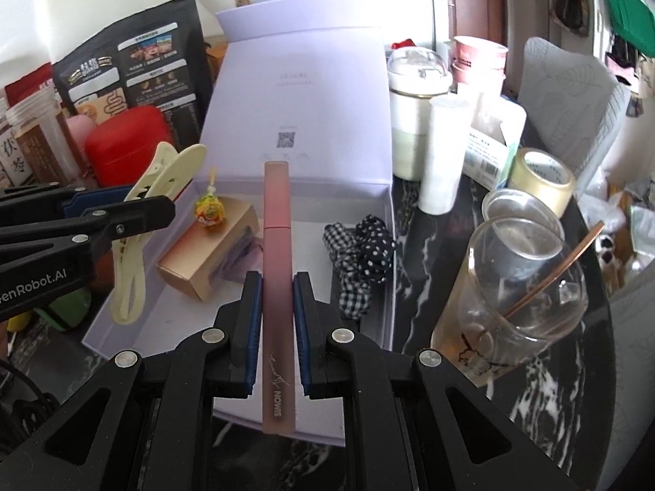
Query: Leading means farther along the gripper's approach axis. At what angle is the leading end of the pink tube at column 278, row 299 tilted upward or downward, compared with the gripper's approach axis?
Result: 41° up.
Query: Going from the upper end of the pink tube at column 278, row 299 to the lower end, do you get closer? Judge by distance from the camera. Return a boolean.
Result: True
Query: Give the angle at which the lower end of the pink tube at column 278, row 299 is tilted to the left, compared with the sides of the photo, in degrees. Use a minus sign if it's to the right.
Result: -1
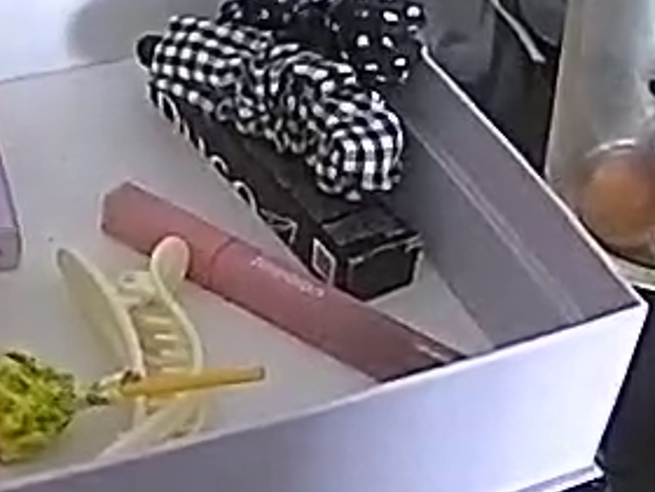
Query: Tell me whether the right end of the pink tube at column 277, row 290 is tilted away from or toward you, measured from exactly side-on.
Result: Toward.
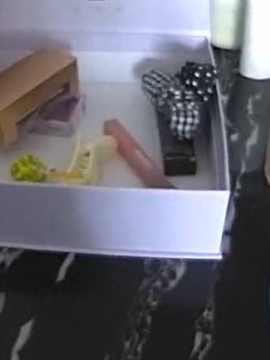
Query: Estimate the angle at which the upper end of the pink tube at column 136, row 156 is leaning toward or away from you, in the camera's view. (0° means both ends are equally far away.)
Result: 42° away.
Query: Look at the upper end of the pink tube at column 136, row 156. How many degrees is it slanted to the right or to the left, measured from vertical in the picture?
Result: 38° left.
